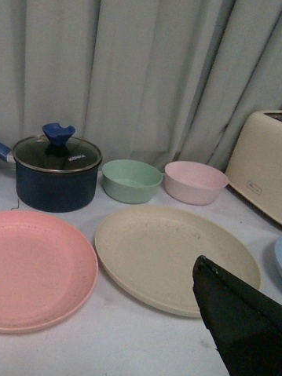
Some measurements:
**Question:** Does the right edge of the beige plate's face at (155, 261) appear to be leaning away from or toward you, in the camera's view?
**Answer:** away from me

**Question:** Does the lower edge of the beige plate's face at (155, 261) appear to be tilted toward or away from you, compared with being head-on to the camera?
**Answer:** toward me

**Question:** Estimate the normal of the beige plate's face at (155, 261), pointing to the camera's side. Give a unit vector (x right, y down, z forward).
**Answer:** x=0.19, y=-0.86, z=-0.48

